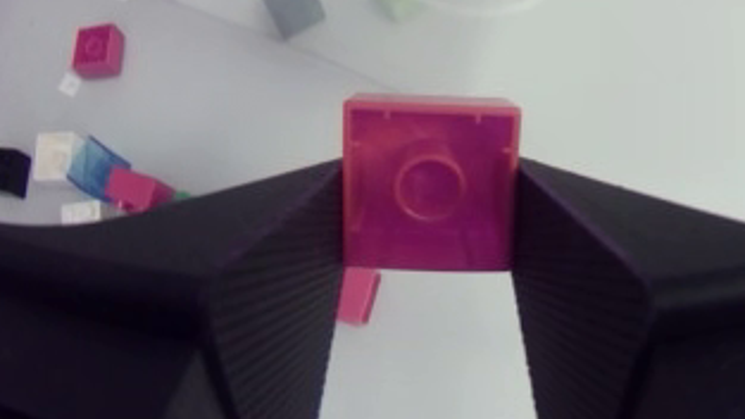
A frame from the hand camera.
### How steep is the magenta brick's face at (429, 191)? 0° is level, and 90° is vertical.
29°

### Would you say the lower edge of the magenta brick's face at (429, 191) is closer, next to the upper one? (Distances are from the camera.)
no

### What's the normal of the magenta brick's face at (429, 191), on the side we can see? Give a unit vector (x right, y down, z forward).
x=-0.11, y=0.29, z=-0.95

